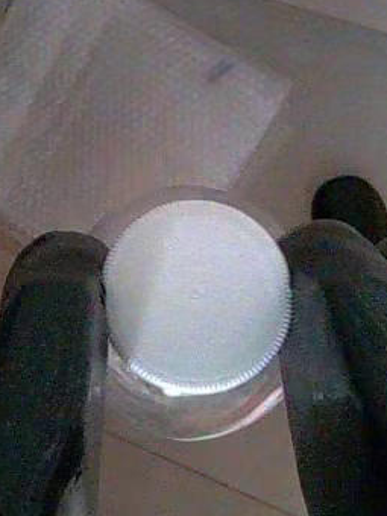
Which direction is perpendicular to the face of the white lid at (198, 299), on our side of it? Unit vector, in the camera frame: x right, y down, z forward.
x=0.05, y=-0.16, z=-0.99

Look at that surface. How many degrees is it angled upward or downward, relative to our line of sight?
5 degrees up

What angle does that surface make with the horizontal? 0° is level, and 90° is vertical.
23 degrees

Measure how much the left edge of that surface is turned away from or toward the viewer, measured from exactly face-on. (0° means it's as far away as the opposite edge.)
3 degrees toward

